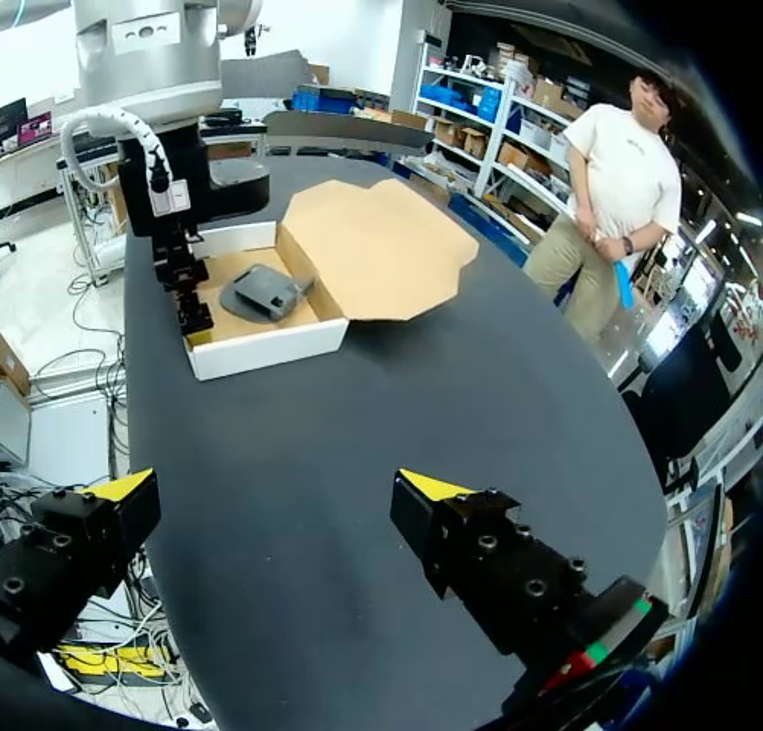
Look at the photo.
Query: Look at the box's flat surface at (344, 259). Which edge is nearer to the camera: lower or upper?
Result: Lower
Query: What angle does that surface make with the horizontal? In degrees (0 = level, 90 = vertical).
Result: 21 deg
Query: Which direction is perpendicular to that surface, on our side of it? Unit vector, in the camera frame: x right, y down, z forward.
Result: x=0.02, y=-0.48, z=-0.88
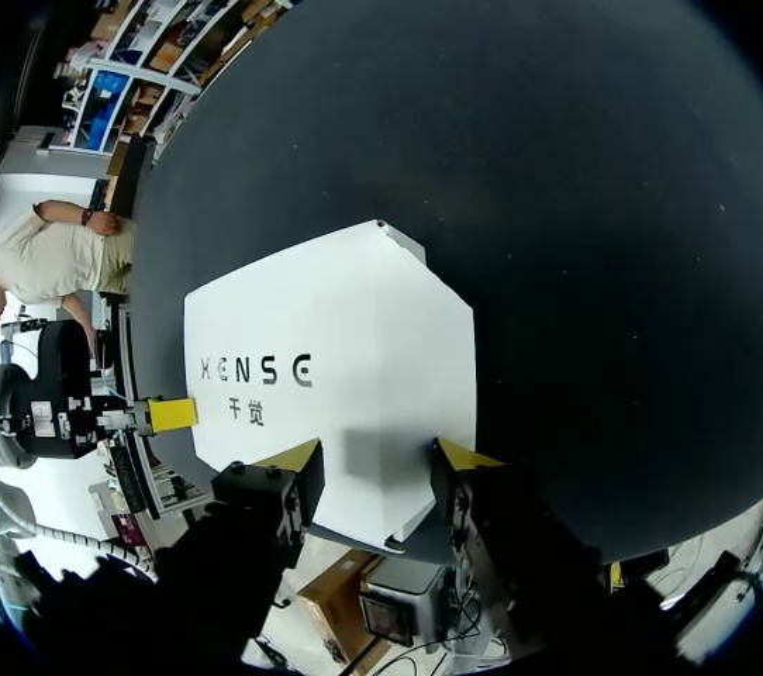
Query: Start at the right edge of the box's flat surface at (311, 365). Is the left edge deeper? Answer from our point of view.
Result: Yes
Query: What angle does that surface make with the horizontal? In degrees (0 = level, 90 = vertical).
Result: 1 deg
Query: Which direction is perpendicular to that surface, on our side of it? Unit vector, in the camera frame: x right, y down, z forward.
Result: x=-0.52, y=0.02, z=-0.85
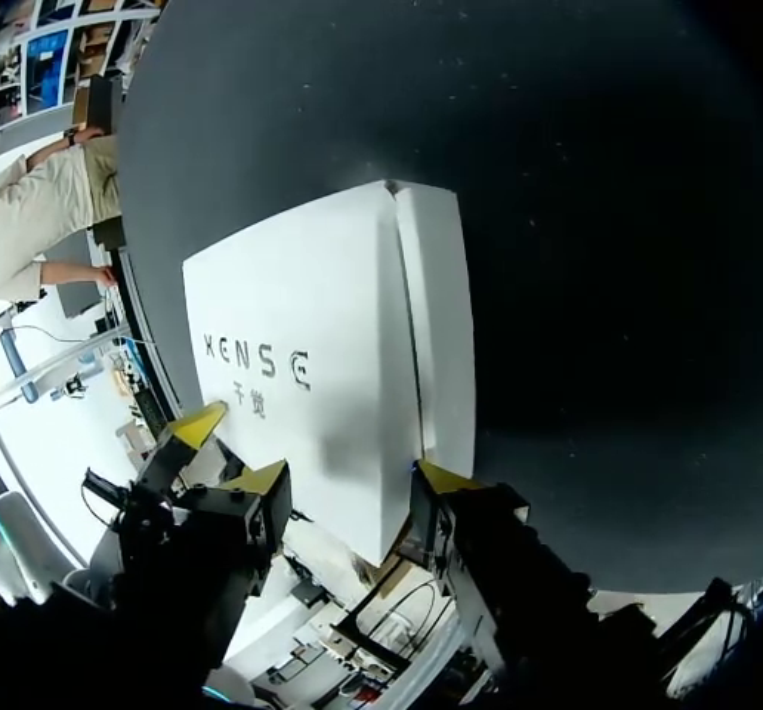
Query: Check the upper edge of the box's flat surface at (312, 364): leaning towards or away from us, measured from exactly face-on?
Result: Towards
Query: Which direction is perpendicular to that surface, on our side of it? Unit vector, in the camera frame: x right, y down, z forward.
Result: x=-0.61, y=0.22, z=-0.76
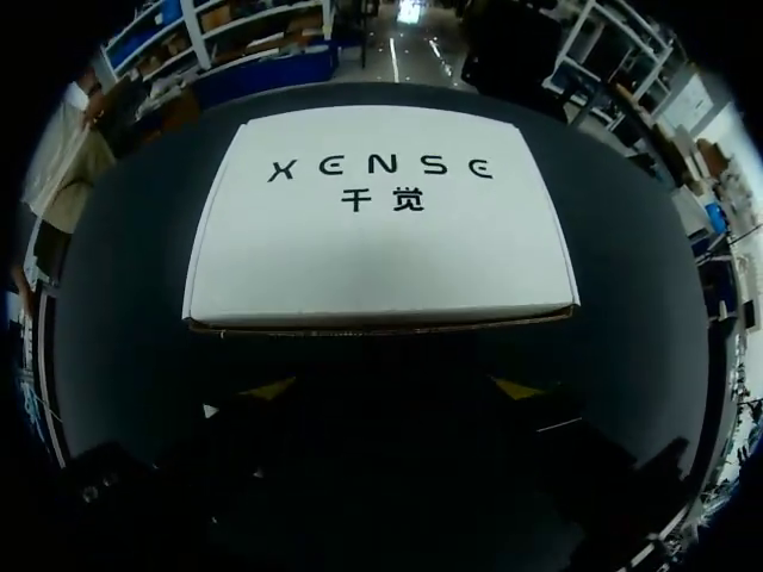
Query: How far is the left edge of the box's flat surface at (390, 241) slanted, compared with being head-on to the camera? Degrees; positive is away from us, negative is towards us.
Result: -5
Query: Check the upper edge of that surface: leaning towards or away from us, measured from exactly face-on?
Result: Away
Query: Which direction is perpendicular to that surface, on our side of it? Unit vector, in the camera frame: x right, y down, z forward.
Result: x=0.05, y=-0.28, z=-0.96
